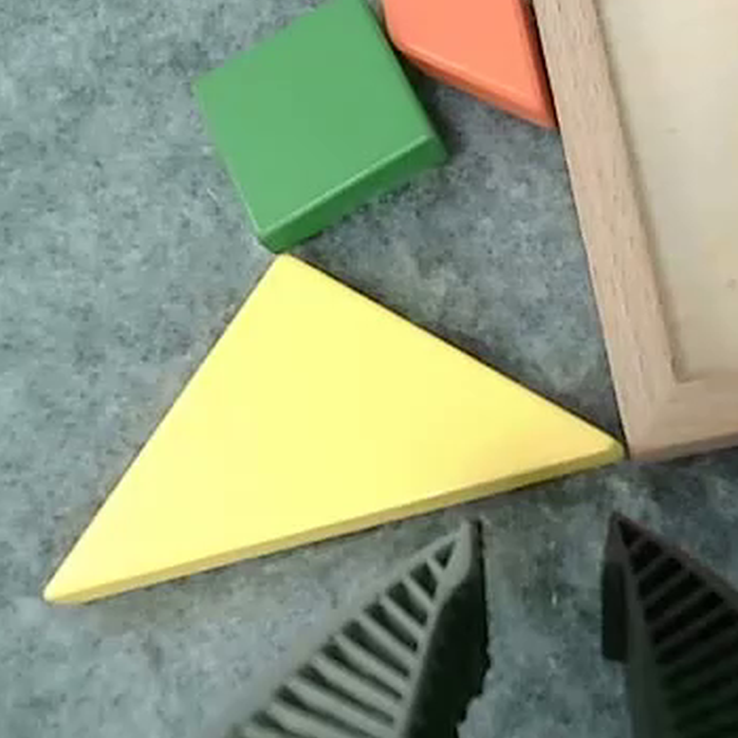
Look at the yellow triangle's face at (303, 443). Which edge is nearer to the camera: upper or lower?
Lower
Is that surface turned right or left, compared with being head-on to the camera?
Left
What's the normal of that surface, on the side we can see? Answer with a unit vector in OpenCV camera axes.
(-0.34, -0.26, -0.90)
